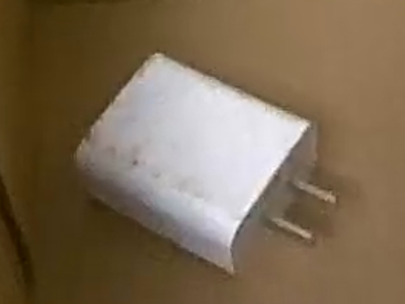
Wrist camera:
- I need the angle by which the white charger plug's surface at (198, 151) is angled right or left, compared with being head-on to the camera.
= 6 degrees left
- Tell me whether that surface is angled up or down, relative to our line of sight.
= up
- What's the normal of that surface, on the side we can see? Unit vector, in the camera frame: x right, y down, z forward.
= (-0.09, -0.52, -0.85)
